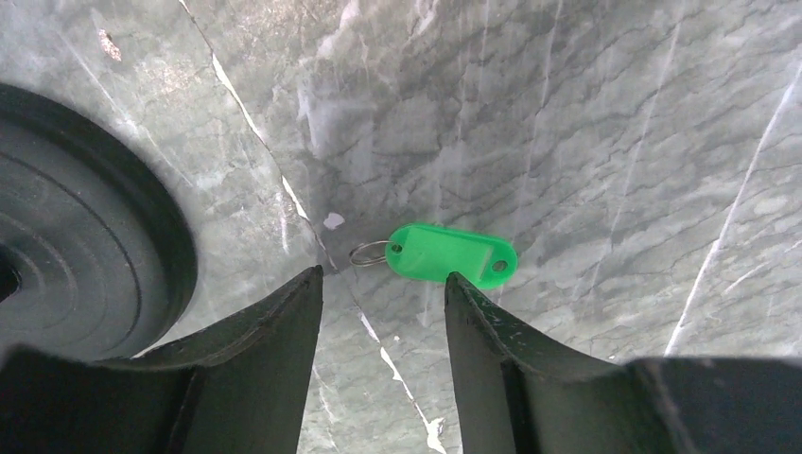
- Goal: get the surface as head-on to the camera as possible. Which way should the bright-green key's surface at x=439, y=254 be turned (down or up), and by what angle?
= turn it up by 33 degrees
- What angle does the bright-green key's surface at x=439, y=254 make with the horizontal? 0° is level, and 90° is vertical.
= 2 degrees
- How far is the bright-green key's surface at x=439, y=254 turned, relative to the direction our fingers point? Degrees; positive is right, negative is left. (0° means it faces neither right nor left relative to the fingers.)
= 0
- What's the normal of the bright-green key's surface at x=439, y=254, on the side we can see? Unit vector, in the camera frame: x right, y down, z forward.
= [0.00, 0.48, -0.88]
